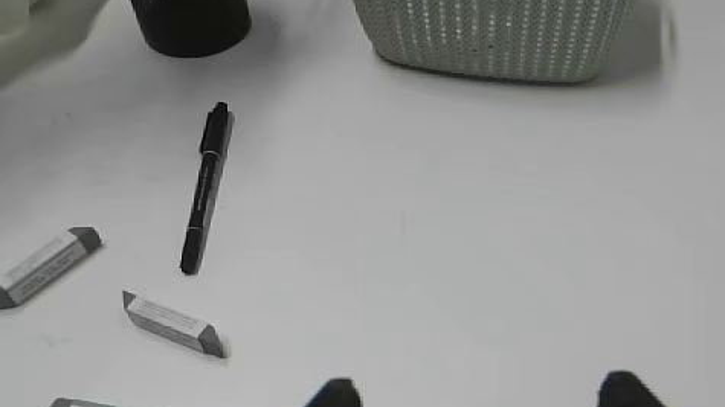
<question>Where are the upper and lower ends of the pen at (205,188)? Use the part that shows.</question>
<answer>(223,102) and (187,273)</answer>
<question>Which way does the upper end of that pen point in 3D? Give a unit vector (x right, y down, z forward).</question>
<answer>x=0.03, y=-0.74, z=0.67</answer>
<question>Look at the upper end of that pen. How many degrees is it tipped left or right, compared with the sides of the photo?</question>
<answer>Right by 12 degrees.</answer>
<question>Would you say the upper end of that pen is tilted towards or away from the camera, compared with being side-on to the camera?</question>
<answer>Away from the camera.</answer>
